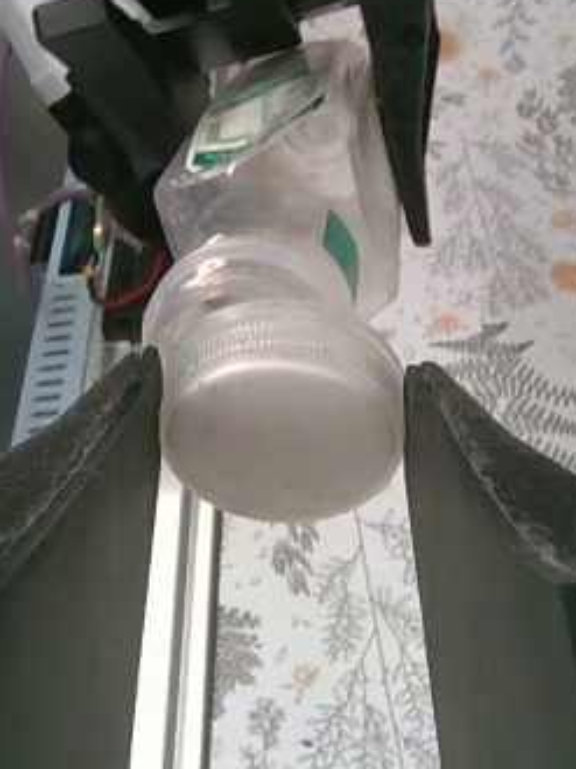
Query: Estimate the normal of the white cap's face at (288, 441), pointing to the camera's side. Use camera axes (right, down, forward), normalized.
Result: x=-0.01, y=0.62, z=-0.79
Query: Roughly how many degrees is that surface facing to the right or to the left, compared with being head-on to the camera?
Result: to the left by 1°
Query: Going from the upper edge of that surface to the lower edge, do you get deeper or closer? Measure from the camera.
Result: deeper
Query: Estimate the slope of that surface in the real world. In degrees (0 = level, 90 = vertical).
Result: 69°
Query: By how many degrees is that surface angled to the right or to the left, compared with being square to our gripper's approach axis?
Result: 0°
